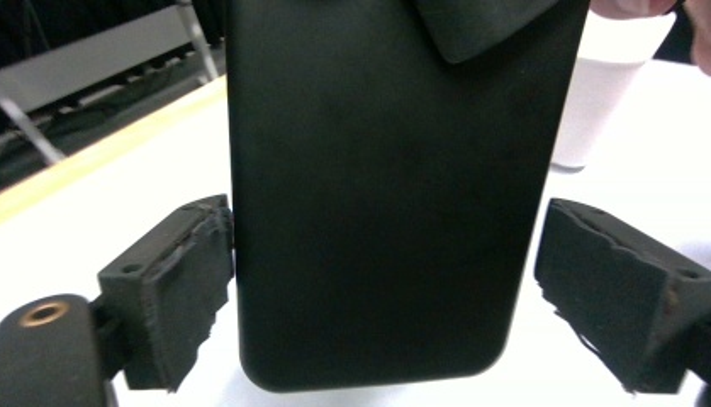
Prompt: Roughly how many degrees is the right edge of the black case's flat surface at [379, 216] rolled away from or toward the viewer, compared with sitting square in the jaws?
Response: away from the viewer by 6 degrees

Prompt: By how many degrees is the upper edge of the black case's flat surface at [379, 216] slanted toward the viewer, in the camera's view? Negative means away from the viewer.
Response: 20

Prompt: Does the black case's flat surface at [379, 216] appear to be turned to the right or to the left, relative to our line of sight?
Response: to the right

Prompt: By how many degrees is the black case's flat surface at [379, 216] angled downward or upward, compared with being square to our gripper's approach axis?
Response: downward by 1 degree

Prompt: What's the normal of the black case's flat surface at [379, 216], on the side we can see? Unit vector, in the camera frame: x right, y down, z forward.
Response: [0.11, 0.31, -0.94]

